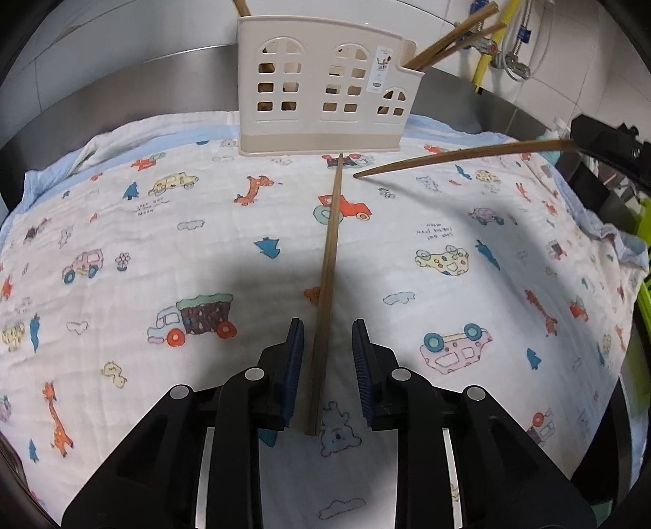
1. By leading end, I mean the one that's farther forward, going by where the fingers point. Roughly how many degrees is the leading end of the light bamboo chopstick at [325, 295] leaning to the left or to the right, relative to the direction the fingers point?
6° right
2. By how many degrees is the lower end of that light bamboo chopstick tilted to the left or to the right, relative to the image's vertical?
6° left
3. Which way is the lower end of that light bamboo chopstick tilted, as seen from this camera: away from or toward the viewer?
Toward
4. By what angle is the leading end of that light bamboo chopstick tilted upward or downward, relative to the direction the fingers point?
37° up
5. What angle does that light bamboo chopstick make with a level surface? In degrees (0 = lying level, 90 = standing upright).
0°
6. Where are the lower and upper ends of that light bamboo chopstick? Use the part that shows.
[311, 435] and [340, 153]
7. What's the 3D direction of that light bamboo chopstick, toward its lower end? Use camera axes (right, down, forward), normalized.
[-0.09, 0.79, -0.61]
